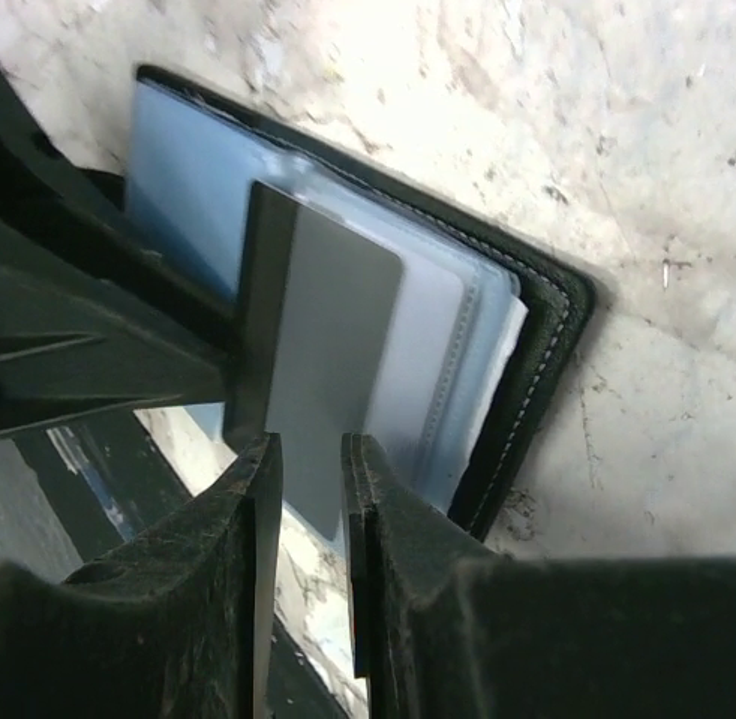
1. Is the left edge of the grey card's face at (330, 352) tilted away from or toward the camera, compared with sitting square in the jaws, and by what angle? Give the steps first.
Normal (right, down, forward): x=-0.64, y=0.25, z=-0.73
Line between the fingertips: x=1.00, y=-0.01, z=0.05
Result: 43° away from the camera
